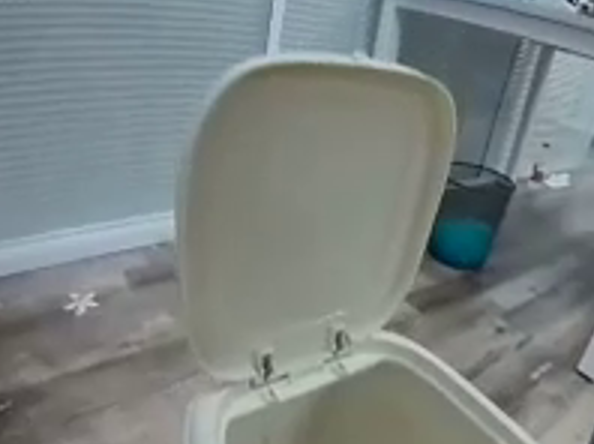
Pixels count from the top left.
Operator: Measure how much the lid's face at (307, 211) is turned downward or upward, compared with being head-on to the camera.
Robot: downward by 30°
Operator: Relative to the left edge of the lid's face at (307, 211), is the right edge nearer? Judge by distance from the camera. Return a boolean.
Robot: false
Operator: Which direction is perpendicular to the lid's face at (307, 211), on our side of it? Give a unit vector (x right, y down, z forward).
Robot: (0.42, 0.47, -0.77)
